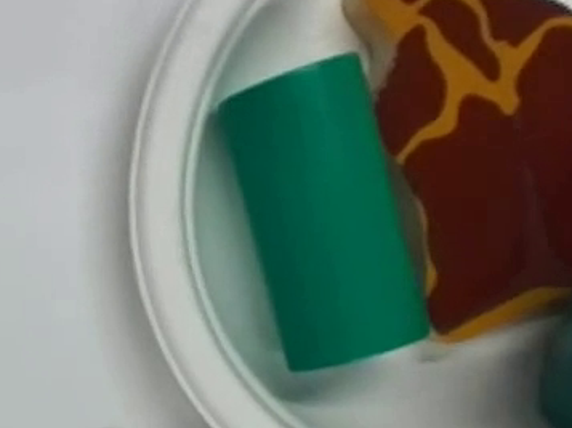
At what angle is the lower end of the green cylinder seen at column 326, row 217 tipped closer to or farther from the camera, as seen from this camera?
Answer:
Closer by 2°.
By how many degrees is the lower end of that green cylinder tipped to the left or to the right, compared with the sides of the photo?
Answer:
Right by 12°.
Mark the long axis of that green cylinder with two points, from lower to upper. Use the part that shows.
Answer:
column 357, row 361 and column 293, row 69
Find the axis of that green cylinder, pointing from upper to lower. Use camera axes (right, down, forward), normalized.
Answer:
[0.24, 0.97, -0.04]
